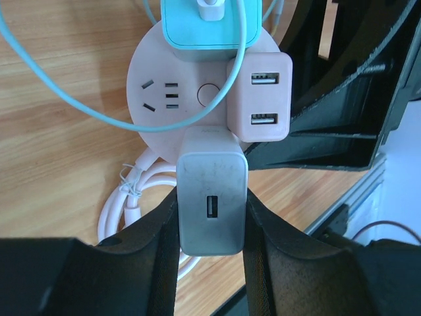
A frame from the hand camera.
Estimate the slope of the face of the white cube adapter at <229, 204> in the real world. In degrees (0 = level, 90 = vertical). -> 39°
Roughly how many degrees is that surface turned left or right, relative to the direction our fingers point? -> 1° right
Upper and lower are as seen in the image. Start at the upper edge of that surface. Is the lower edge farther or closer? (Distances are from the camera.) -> farther
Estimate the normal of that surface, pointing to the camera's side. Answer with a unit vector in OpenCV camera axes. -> [0.00, 0.28, -0.96]
